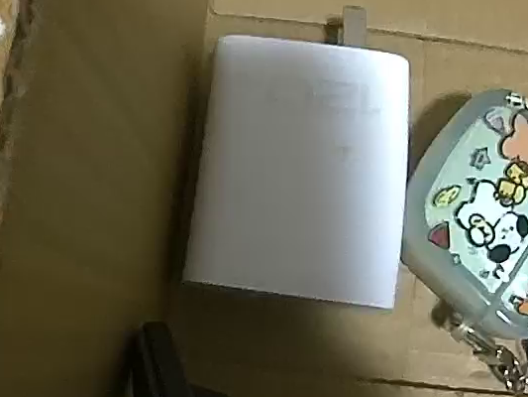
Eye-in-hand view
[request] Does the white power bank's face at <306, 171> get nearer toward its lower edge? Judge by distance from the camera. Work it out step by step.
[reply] Normal (right, down, forward): [0.02, -0.16, -0.99]
Result: Yes.
